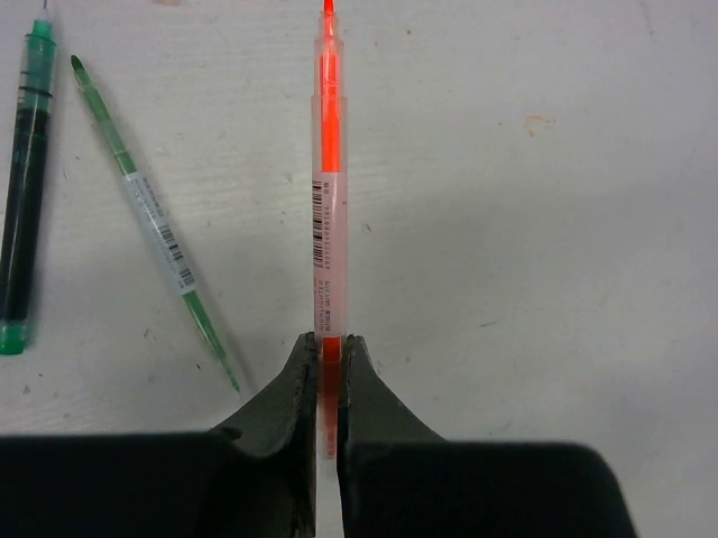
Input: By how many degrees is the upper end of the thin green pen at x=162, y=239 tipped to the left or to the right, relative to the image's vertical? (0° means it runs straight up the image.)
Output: 26° to the left
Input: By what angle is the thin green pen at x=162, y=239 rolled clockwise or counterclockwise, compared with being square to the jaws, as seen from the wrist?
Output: 26° counterclockwise
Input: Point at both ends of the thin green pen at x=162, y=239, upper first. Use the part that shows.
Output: x=72, y=56 and x=238, y=391
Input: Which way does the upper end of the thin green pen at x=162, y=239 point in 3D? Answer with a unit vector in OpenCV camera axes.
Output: x=-0.36, y=-0.91, z=-0.20
